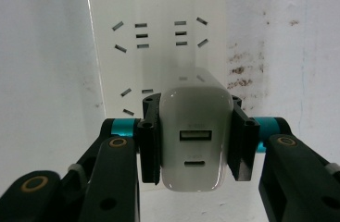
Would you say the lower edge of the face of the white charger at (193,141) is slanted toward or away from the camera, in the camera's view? away
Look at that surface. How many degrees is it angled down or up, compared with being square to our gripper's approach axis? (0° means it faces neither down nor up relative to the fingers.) down by 1°
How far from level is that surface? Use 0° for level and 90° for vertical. 7°
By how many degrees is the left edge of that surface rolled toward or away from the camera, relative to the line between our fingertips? toward by 1°
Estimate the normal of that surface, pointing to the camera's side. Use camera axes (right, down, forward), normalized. [0.02, 0.31, -0.95]
